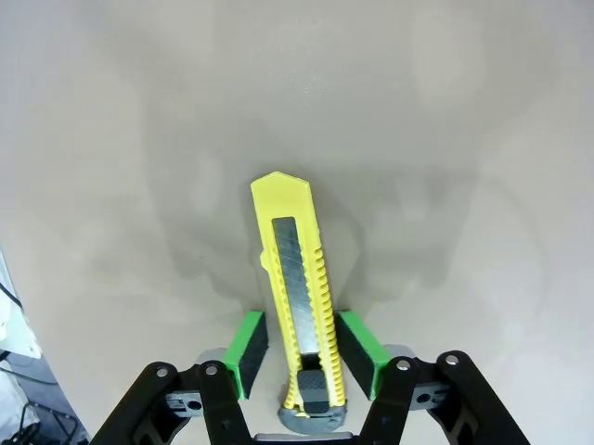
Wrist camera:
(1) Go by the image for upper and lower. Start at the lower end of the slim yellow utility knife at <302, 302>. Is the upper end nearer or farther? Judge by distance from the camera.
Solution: nearer
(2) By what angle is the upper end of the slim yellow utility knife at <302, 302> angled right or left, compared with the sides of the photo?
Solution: 9 degrees left
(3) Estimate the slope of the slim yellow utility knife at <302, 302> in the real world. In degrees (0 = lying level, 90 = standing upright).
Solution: 3 degrees
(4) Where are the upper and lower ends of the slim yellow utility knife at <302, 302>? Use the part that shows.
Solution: <282, 171> and <323, 432>
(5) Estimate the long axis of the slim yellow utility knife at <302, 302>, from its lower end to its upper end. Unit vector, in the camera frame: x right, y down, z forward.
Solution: x=-0.15, y=-0.96, z=-0.22
